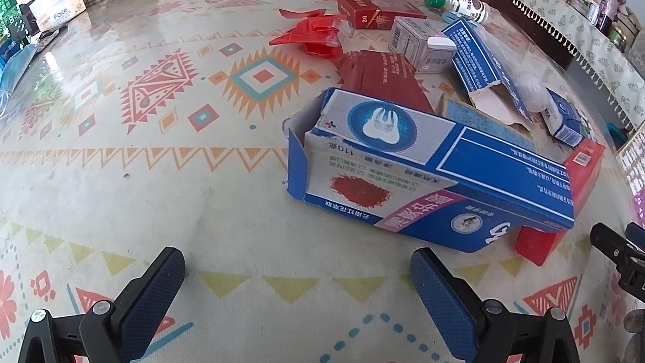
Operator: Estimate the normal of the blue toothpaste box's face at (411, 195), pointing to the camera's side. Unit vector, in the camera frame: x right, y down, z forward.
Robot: (-0.33, 0.76, -0.56)
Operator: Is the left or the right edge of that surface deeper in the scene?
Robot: Left.
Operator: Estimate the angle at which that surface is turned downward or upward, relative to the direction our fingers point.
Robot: Down by 38 deg.
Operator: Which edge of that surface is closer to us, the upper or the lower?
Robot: Upper.
